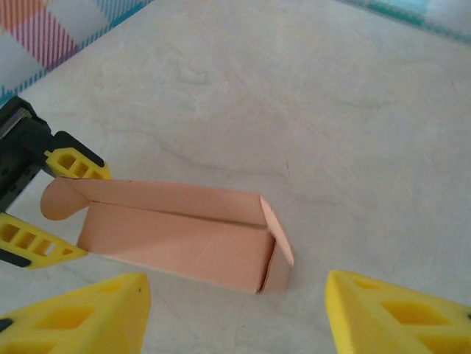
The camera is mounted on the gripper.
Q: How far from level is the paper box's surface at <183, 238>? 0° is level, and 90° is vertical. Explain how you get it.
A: Normal (right, down, forward): (-0.28, -0.28, -0.92)
Up: (-0.26, -0.49, -0.83)
Result: 13°.
